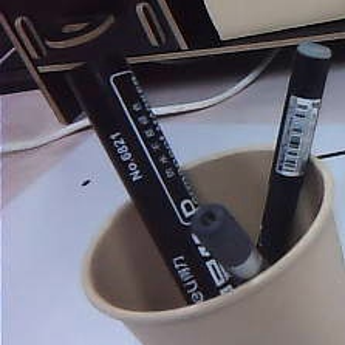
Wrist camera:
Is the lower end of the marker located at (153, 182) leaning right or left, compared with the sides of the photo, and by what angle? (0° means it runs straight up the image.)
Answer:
right by 24 degrees
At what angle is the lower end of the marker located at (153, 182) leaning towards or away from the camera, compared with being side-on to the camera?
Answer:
0 degrees
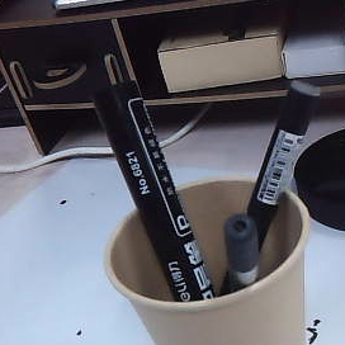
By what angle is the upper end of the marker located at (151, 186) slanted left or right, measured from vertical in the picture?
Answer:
left by 22 degrees
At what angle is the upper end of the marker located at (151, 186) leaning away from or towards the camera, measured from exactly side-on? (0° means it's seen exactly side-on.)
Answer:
0 degrees
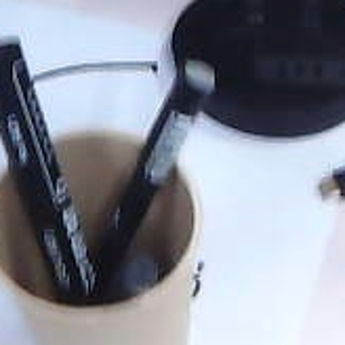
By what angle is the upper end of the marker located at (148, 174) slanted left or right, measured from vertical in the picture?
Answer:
right by 26 degrees
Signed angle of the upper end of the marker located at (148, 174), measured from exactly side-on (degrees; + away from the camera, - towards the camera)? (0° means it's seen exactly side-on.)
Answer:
-34
